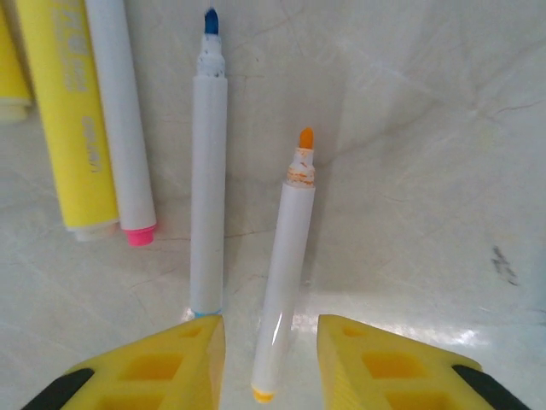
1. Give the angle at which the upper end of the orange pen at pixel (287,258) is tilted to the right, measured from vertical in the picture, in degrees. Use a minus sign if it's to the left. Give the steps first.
Ends: upper (309,128); lower (261,402)
Result: 10
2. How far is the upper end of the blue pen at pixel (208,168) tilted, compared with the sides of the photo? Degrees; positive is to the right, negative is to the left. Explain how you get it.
Ends: upper (213,8); lower (205,316)
Result: 1
